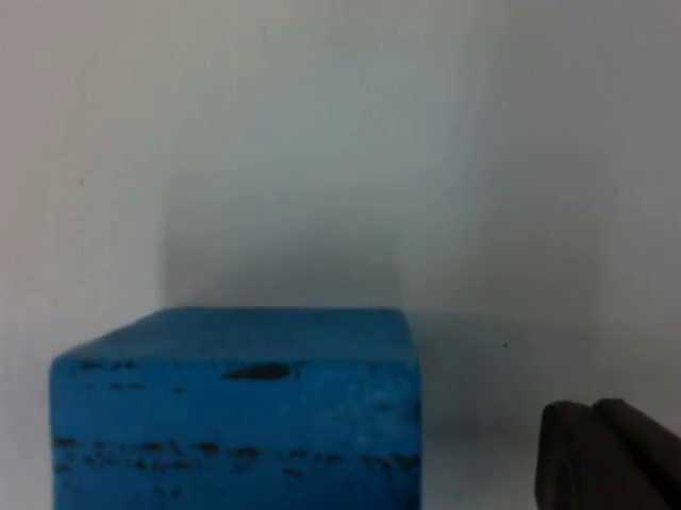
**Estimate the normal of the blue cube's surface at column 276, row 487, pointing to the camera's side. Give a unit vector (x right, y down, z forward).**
x=-0.07, y=0.04, z=-1.00

